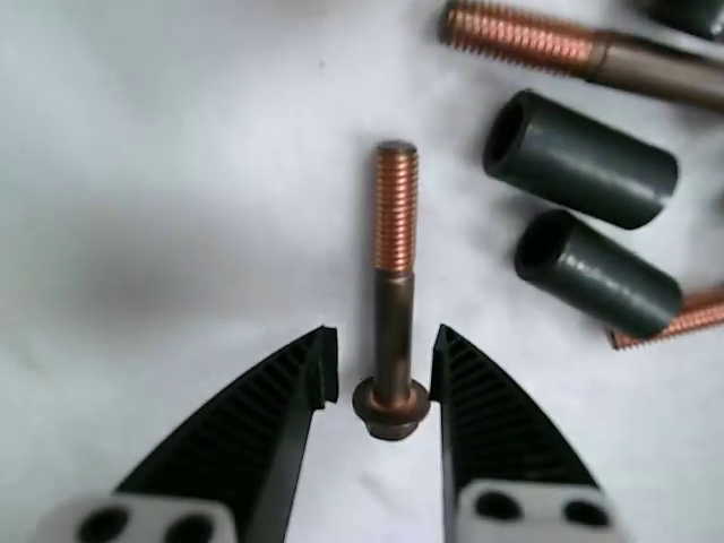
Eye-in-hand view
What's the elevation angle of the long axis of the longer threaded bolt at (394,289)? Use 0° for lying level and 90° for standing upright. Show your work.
Ends: upper (397,141); lower (390,439)
Axis, lower to upper (right, down, forward): [-0.01, -0.90, -0.44]
Up: [0.03, 0.48, -0.88]
Result: 3°.
